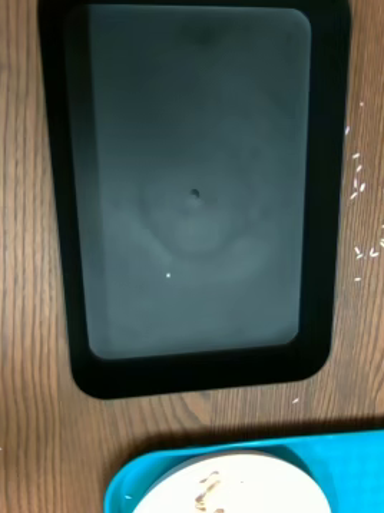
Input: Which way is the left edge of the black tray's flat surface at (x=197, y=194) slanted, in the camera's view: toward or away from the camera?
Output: toward
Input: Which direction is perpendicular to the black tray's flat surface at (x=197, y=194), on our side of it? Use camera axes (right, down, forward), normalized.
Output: x=0.15, y=0.25, z=-0.96
